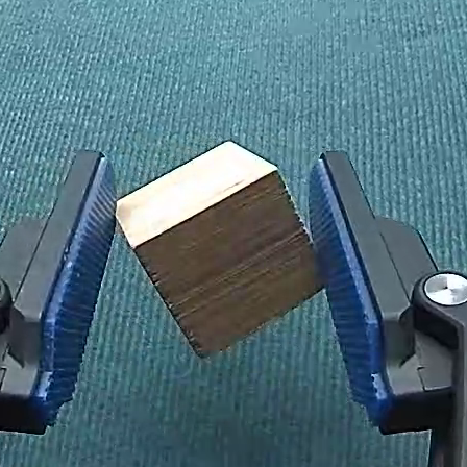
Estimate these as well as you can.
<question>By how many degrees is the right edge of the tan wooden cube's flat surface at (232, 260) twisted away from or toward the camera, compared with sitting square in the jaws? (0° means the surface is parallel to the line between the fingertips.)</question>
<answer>Away from the camera by 14 degrees.</answer>
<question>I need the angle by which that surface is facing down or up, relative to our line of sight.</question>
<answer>Down by 27 degrees.</answer>
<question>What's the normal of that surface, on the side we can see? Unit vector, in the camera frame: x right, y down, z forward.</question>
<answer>x=0.26, y=0.40, z=-0.88</answer>
